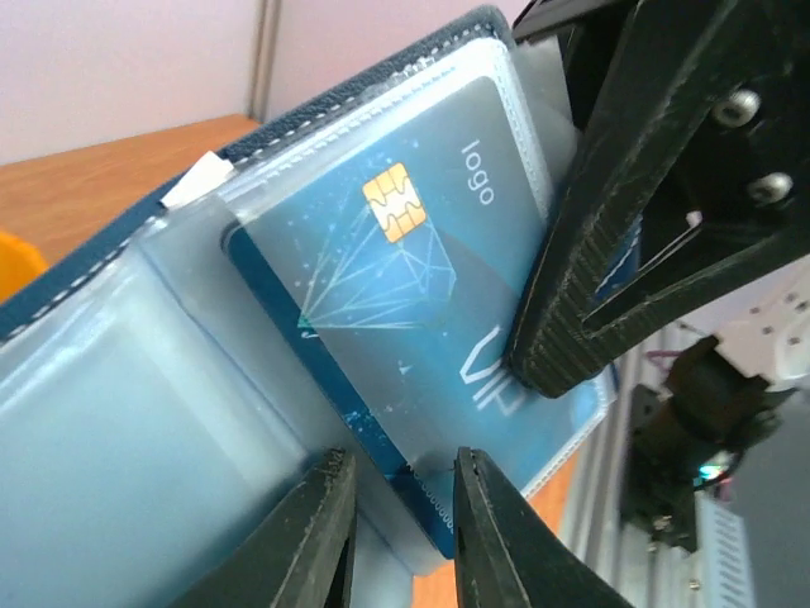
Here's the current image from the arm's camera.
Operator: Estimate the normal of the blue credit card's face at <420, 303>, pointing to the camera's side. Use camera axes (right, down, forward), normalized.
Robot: [0.50, 0.21, -0.84]
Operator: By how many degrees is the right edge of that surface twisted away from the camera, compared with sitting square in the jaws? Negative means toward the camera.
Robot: 30
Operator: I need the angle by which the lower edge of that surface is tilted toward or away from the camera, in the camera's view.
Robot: 14 deg away
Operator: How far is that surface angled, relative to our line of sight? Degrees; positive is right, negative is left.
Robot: 32
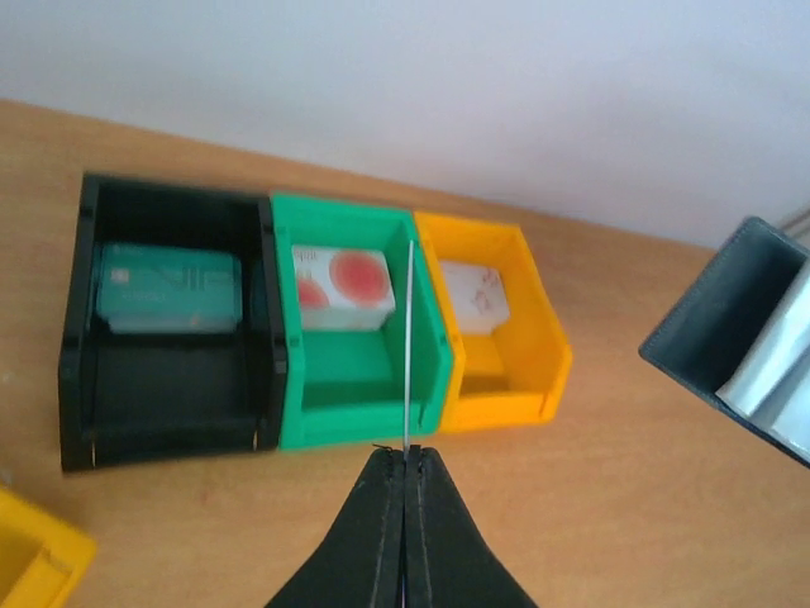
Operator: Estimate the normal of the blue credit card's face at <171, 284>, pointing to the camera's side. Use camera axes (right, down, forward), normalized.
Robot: [0.42, -0.45, -0.79]
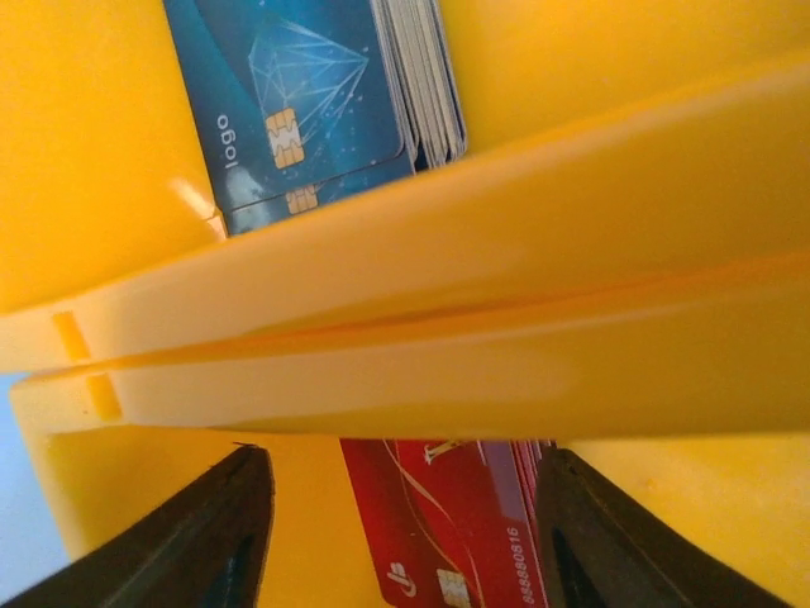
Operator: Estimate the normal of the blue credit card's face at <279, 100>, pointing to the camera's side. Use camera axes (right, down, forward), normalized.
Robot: [-0.48, 0.24, -0.84]
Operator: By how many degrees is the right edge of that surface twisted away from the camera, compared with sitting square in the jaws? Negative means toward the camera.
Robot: -28
